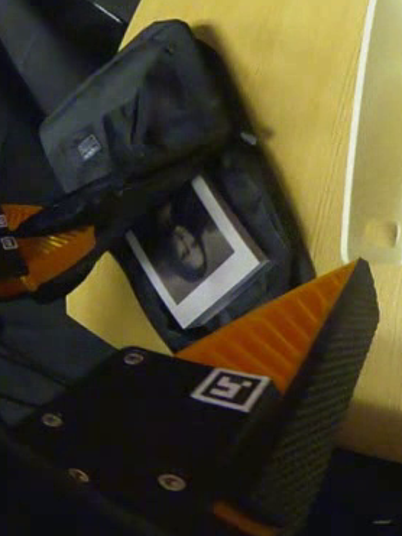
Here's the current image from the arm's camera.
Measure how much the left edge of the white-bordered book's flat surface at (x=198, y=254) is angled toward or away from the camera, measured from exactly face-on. Away from the camera by 45°
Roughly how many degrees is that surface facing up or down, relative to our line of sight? Down by 10°
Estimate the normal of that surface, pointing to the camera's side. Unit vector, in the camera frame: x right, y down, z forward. [-0.70, 0.15, -0.70]
